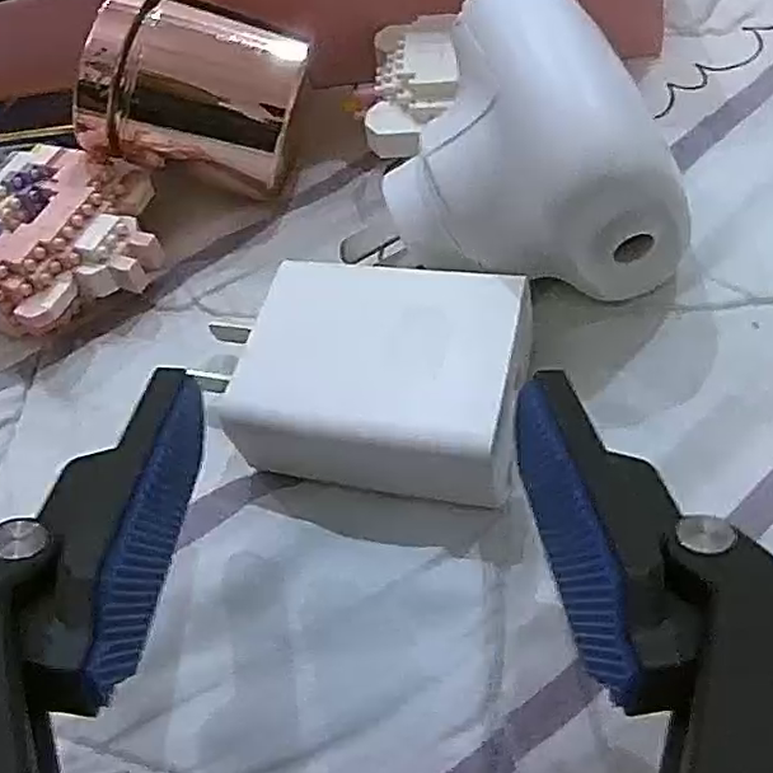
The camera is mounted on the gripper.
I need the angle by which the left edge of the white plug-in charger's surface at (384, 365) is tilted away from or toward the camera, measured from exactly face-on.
Away by 12 degrees.
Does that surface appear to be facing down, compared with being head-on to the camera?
Nope.
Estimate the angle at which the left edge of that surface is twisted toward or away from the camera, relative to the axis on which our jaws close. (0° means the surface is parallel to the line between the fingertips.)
Away by 12 degrees.
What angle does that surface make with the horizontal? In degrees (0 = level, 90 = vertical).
0 degrees.
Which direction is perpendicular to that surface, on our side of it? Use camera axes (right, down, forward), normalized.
(-0.18, -0.49, -0.85)
